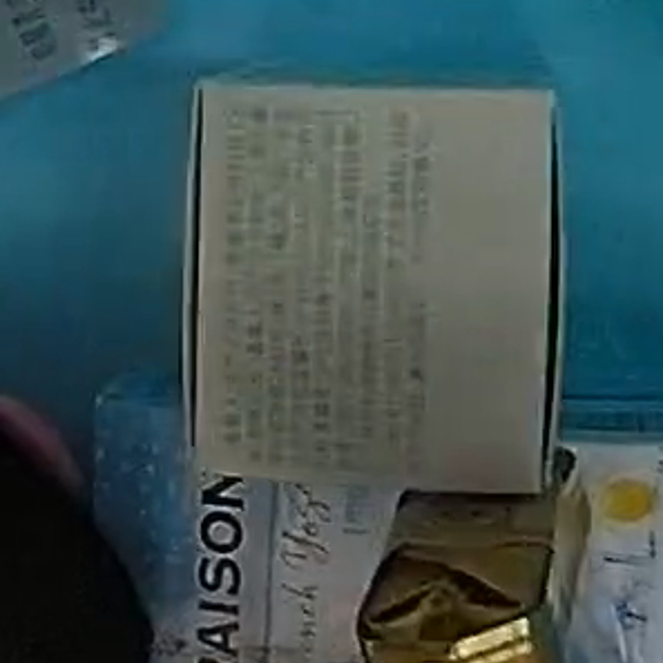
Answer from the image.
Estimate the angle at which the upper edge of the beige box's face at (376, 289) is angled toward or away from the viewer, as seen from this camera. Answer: toward by 6°
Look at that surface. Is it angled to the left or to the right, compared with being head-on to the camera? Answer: left
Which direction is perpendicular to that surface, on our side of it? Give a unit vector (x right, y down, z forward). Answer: x=-0.18, y=0.13, z=-0.98
